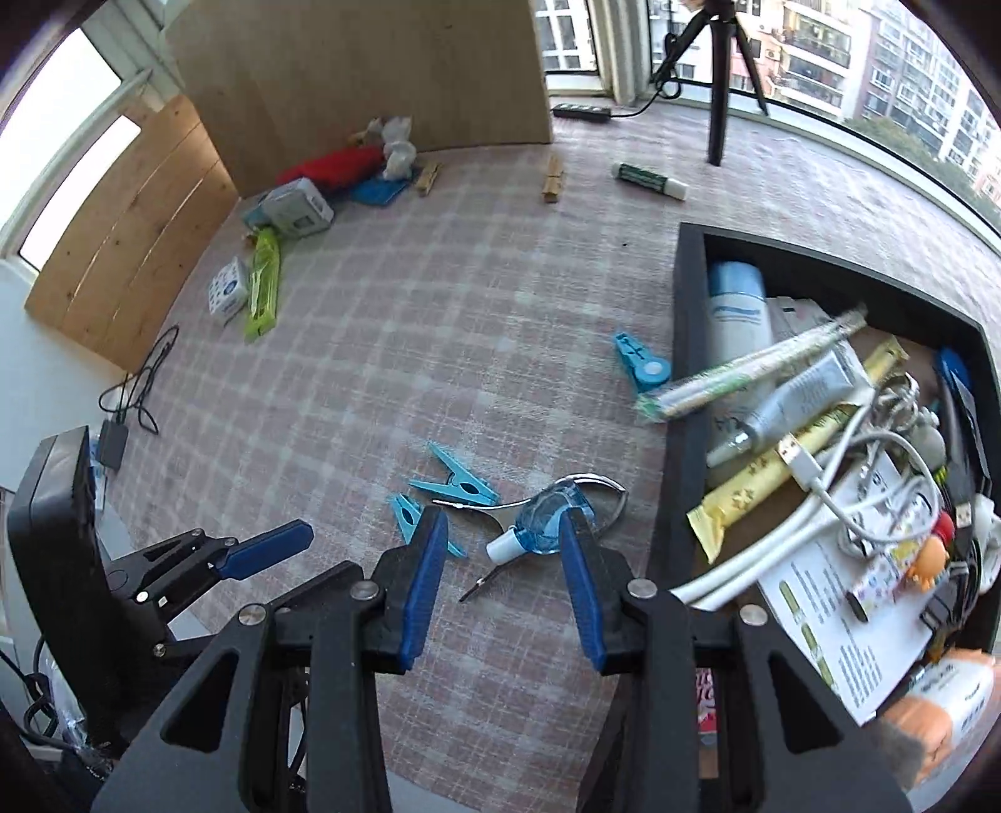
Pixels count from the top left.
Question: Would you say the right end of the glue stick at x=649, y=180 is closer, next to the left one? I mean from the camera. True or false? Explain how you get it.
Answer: Ends: right x=686, y=193; left x=611, y=168
Axis, left to right (right, down, forward): x=0.79, y=0.48, z=-0.37
Result: true

